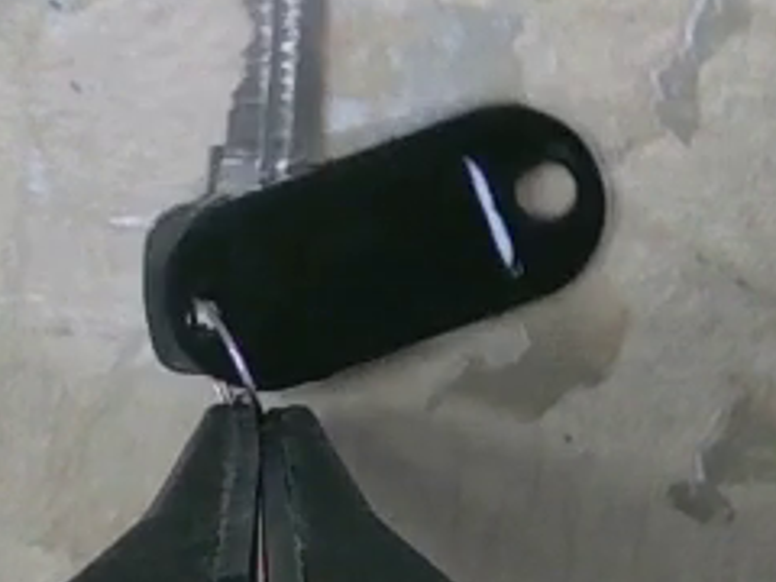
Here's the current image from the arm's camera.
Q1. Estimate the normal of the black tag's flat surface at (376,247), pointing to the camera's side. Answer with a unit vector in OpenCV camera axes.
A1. x=-0.11, y=0.25, z=-0.96

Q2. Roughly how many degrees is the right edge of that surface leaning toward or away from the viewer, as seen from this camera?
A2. 7° toward

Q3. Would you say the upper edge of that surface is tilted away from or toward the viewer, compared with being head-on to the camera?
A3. toward

